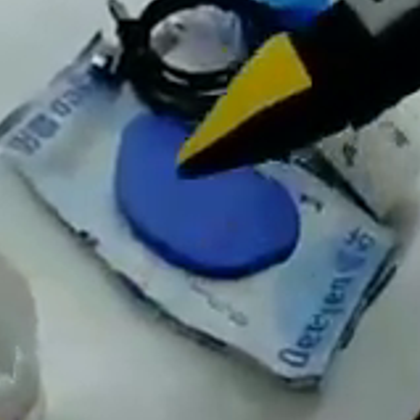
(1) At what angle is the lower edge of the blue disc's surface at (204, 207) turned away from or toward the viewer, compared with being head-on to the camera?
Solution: 35 deg toward the viewer.
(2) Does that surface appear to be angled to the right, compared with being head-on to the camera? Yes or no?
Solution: Yes.
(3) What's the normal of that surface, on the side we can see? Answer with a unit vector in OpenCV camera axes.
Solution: x=0.19, y=-0.56, z=-0.81
